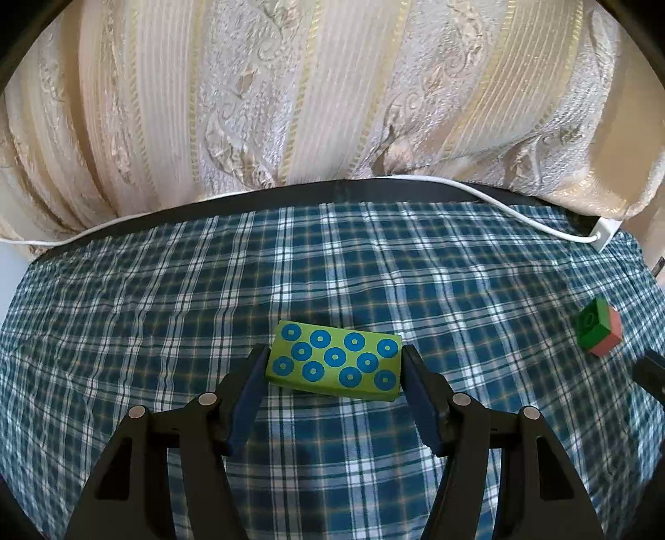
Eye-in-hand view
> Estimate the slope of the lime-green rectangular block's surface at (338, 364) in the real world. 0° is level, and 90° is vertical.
2°
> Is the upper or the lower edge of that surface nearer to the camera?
lower
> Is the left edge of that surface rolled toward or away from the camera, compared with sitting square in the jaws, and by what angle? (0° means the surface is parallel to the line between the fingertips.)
1° away
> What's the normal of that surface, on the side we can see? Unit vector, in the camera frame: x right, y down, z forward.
(0.00, -0.64, -0.77)
